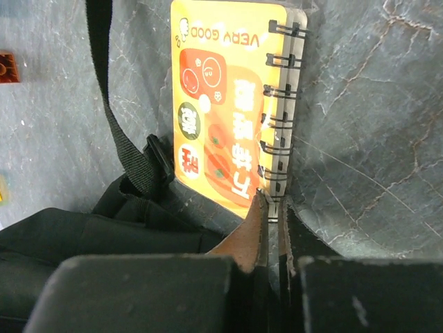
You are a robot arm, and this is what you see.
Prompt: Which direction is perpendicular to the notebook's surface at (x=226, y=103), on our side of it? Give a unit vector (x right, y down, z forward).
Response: x=-0.73, y=0.26, z=-0.63

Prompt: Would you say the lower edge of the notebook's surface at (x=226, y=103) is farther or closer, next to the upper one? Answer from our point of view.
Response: farther

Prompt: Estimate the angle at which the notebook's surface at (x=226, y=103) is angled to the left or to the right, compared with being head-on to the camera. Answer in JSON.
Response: {"direction": "left", "degrees": 47}

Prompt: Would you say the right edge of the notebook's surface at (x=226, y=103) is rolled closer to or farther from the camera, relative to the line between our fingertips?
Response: closer

